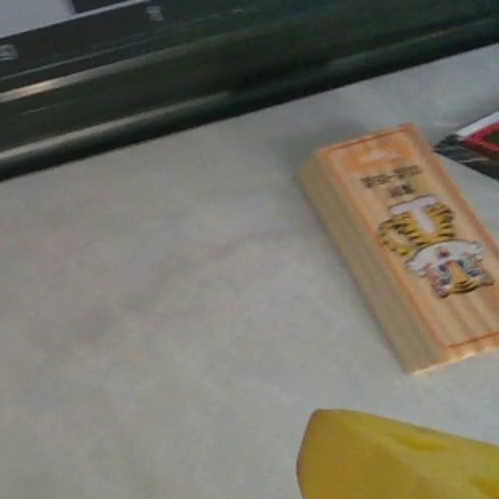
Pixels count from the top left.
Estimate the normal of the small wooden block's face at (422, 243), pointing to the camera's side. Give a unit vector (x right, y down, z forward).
[0.31, -0.39, -0.87]
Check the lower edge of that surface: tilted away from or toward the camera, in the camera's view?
Toward.
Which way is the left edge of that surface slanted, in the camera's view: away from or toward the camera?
Toward.
